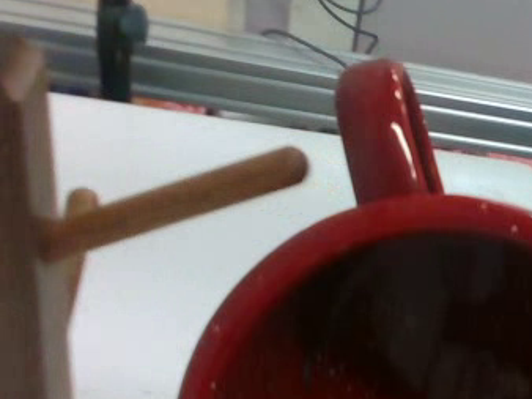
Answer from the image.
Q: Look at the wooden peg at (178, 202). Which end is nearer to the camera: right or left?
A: The right end
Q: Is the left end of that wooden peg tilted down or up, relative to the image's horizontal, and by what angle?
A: 18° down
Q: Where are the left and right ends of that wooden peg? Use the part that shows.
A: (37, 248) and (306, 160)
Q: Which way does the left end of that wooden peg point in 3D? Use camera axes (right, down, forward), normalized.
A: x=-0.89, y=0.31, z=0.33
